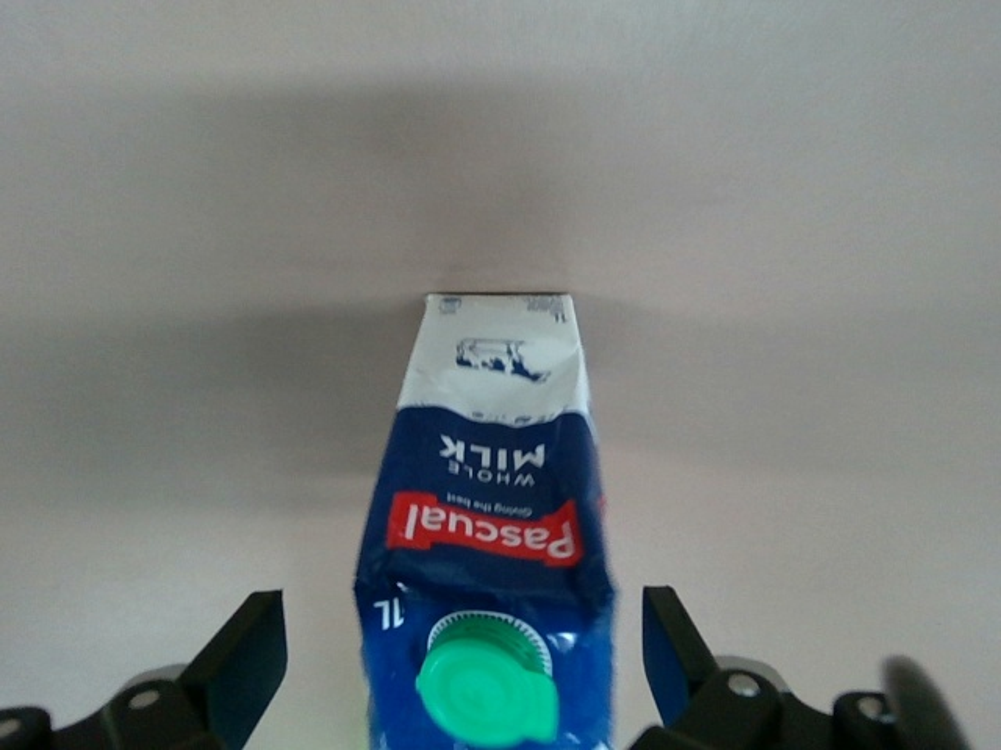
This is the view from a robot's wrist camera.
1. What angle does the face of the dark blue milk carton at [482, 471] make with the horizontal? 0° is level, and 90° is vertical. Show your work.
Normal (right, down, forward): x=0.02, y=-0.83, z=-0.56
Up: x=-0.04, y=0.49, z=-0.87
Result: 85 deg
